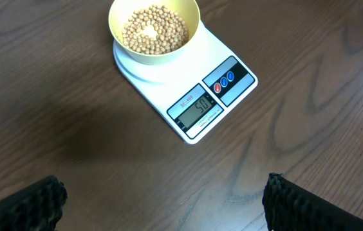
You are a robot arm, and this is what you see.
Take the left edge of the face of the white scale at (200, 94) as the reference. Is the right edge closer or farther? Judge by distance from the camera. Farther
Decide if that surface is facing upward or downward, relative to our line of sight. Up
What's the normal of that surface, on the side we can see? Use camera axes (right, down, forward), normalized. x=0.16, y=-0.22, z=-0.96
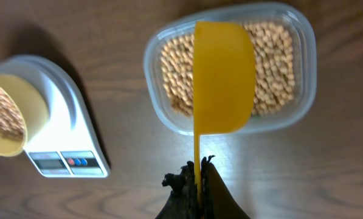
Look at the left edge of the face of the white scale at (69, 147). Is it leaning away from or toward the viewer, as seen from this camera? Away
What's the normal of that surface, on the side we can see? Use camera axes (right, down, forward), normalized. x=-0.23, y=0.45, z=-0.86
